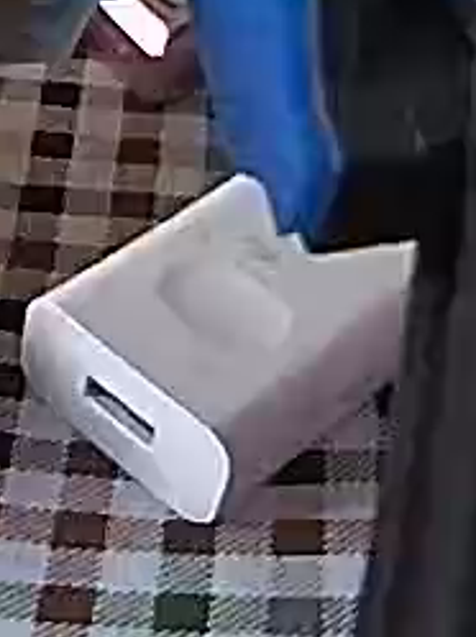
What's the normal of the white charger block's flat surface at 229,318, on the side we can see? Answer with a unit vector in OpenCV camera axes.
[0.12, -0.62, -0.77]

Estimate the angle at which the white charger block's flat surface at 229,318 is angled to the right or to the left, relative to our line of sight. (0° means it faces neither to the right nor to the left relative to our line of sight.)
8 deg to the right

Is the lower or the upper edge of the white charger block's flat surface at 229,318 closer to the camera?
the lower edge

